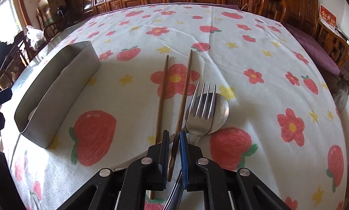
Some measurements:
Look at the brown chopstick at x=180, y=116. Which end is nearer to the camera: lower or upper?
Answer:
The lower end.
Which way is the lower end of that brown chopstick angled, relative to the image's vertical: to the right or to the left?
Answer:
To the left.
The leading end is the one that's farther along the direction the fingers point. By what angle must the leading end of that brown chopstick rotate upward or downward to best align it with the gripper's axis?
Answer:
Turn it 37 deg downward.
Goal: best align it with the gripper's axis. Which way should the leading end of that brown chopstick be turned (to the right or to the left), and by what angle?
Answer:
Turn it 13 deg to the left.
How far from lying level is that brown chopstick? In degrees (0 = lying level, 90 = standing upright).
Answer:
2 deg.
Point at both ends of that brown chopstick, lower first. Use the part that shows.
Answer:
x=168, y=181 and x=192, y=50
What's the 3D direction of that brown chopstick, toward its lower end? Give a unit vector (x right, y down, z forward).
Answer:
x=-0.18, y=0.79, z=-0.59
